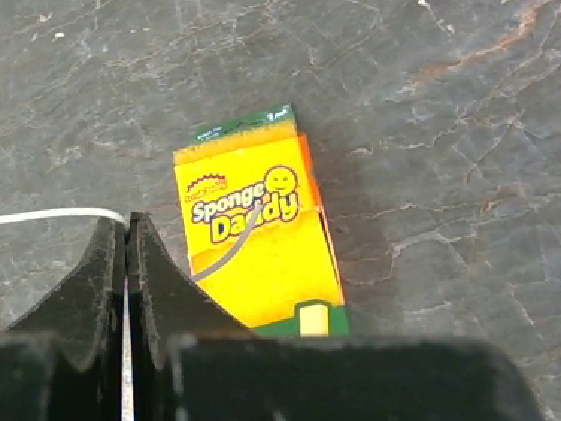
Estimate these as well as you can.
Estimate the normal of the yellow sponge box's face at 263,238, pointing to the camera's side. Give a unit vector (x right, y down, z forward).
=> (-0.12, -0.22, -0.97)
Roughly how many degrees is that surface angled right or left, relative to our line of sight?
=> Left by 8°
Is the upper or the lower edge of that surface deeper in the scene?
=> Upper
